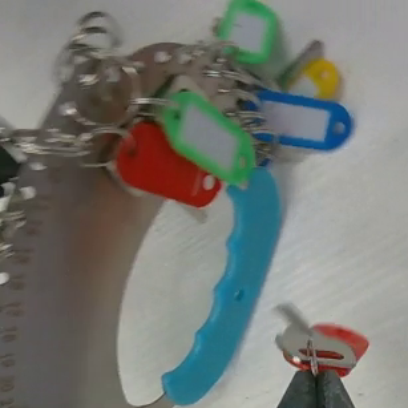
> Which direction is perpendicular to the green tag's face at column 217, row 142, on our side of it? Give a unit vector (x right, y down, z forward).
[0.62, 0.00, -0.78]
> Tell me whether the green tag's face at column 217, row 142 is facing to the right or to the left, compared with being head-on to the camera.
Right.
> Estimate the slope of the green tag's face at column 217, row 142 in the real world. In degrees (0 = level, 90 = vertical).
62 degrees.
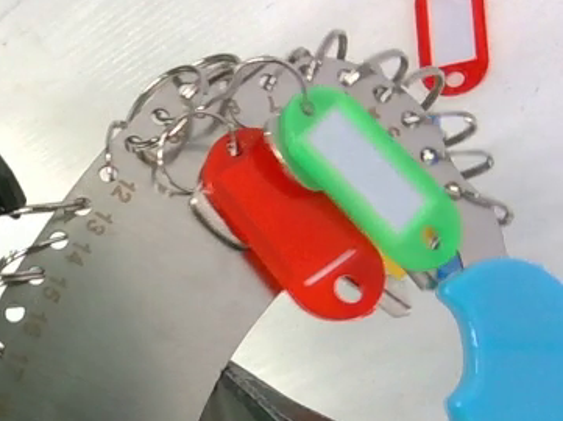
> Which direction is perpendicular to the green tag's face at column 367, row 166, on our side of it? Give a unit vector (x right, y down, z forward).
[0.30, -0.33, -0.89]
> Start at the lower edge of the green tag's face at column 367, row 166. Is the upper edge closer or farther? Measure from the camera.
Farther.
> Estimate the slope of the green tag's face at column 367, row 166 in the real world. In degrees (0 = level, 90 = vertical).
27 degrees.
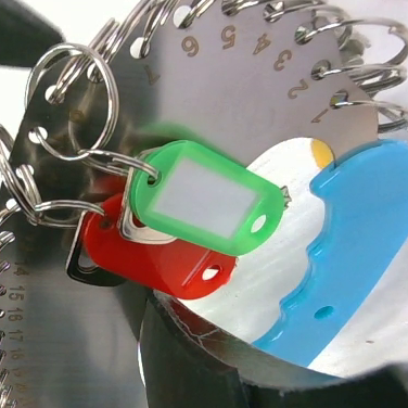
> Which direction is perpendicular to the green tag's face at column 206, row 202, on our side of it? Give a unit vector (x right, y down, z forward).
[0.48, 0.28, -0.83]
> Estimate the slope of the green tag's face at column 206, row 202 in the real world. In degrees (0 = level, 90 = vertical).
52 degrees.
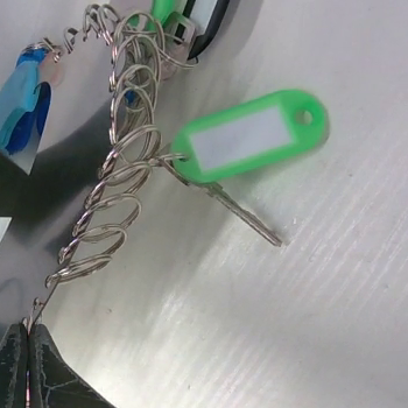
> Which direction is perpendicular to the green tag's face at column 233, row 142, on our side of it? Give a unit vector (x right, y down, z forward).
[-0.20, -0.02, -0.98]
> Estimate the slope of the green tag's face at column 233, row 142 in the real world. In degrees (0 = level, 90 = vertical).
6 degrees.
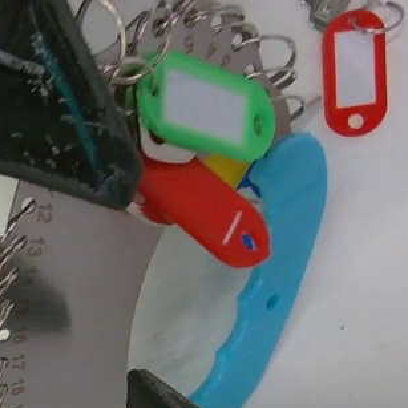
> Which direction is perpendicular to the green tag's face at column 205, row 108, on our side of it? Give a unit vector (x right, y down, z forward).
[0.67, -0.23, -0.71]
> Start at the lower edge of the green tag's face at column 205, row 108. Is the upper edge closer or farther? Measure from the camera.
Farther.
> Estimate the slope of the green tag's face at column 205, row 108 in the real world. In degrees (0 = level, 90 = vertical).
36 degrees.
